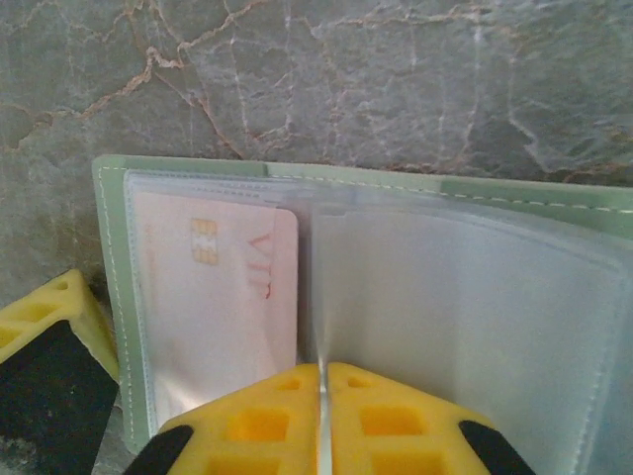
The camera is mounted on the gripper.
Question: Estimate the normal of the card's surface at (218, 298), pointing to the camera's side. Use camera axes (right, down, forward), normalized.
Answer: [-0.47, 0.19, -0.86]

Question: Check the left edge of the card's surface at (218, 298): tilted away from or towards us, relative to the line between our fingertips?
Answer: away from us

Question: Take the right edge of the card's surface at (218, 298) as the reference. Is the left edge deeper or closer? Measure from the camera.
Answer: deeper

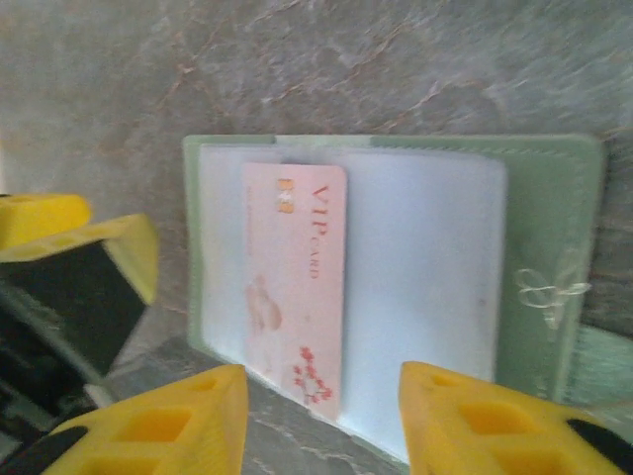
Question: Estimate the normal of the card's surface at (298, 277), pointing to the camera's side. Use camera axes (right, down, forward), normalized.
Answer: [-0.66, 0.11, -0.74]

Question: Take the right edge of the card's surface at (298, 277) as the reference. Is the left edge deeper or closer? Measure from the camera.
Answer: deeper

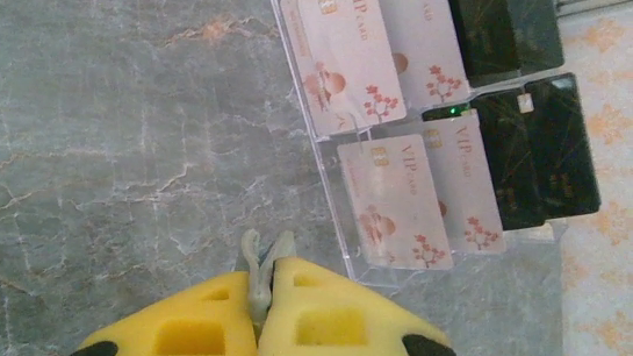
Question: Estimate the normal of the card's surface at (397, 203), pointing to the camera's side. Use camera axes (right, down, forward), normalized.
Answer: [-0.44, 0.38, -0.81]

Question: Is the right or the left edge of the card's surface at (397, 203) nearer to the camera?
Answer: the right edge

